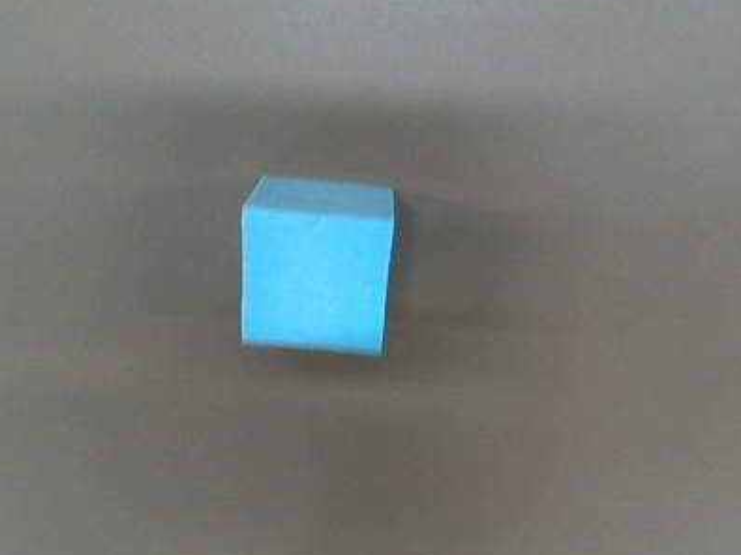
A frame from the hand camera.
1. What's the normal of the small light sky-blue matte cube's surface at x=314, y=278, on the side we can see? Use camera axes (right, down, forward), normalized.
x=0.00, y=0.30, z=-0.95
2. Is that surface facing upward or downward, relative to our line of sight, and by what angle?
18 degrees down.
